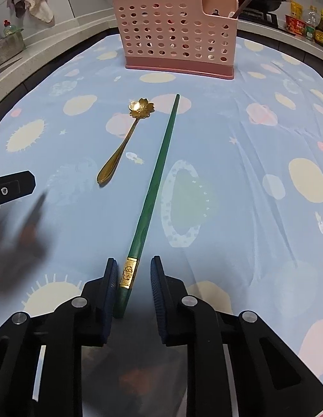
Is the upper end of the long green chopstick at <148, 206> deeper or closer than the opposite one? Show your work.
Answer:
Ends: upper <178, 94>; lower <115, 317>
Axis, lower to upper (right, down, forward): (0.21, -0.86, 0.47)
Result: Deeper.
